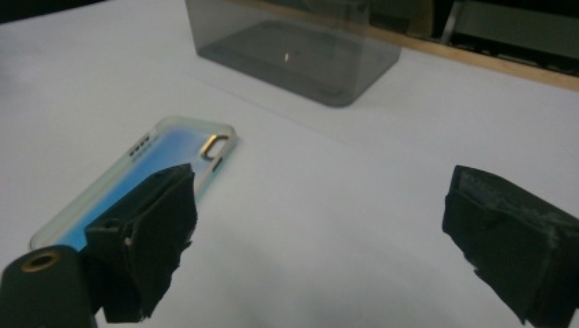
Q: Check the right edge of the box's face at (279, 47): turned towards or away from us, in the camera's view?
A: Towards
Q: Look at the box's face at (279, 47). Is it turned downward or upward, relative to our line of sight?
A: Down
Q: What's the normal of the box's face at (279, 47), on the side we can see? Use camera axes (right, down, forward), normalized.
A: x=-0.59, y=0.55, z=-0.59
